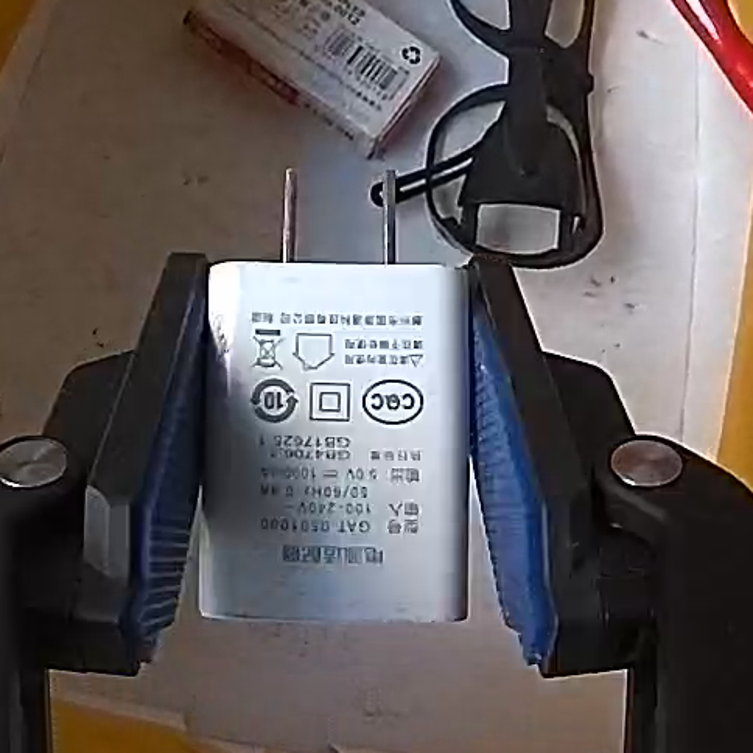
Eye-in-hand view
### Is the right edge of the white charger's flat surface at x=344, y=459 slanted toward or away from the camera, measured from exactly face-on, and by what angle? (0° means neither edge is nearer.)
0°

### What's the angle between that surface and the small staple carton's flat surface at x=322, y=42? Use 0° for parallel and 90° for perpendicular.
22°

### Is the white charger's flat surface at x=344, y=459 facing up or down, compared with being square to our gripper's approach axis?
Up

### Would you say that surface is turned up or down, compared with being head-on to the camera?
Down

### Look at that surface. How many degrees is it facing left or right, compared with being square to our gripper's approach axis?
2° left

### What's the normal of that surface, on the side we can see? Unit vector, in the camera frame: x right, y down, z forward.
(0.03, 0.16, -0.99)

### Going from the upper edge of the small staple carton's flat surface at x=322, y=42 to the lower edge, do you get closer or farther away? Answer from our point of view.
Closer

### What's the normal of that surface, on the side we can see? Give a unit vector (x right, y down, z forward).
(0.20, -0.17, -0.97)

